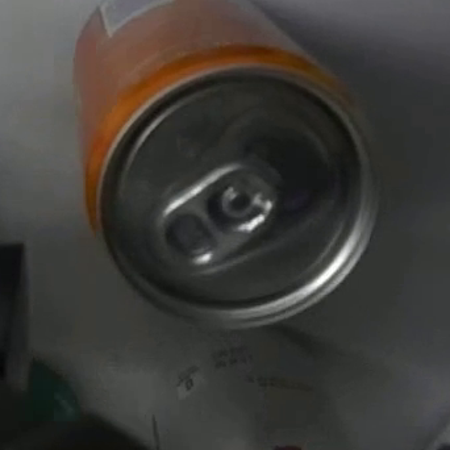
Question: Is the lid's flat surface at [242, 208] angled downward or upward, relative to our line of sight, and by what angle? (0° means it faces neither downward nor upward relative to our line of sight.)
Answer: Downward by 22 degrees

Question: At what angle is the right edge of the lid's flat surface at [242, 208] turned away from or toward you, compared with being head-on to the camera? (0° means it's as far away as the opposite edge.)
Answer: Away from me by 7 degrees

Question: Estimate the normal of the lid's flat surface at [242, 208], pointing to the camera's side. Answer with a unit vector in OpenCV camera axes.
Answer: x=0.10, y=0.38, z=-0.92

